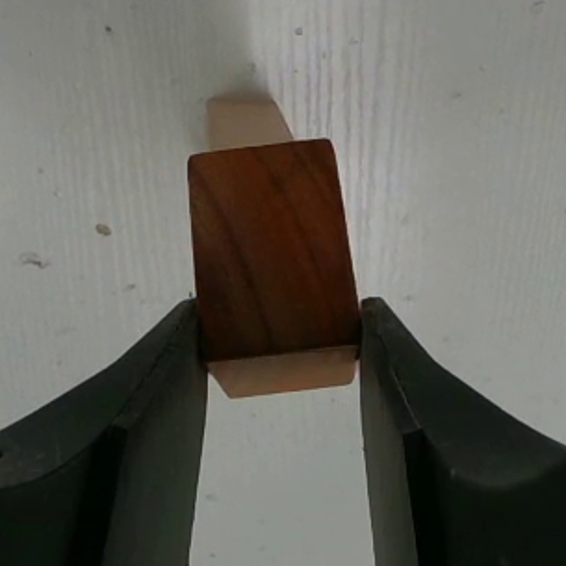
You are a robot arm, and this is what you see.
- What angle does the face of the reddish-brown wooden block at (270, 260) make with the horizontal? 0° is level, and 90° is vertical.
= 38°
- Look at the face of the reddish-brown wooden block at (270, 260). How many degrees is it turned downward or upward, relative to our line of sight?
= Up by 13°
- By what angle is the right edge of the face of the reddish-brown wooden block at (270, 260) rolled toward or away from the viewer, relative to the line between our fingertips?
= Away by 3°
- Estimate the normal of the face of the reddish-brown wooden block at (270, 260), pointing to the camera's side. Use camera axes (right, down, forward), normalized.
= x=0.00, y=-0.19, z=-0.98
